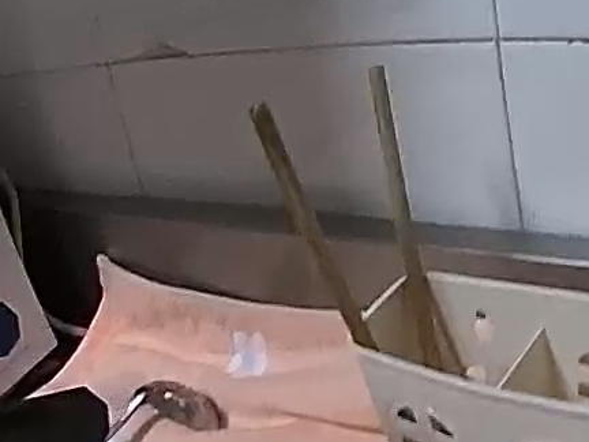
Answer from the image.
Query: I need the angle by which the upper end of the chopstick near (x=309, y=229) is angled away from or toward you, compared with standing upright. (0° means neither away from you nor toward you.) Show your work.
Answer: Ends: upper (x=254, y=104); lower (x=370, y=352)
Axis, lower to upper (right, down, forward): (-0.41, -0.84, -0.36)
Up: (-0.25, -0.87, -0.42)
Result: Away by 3 degrees
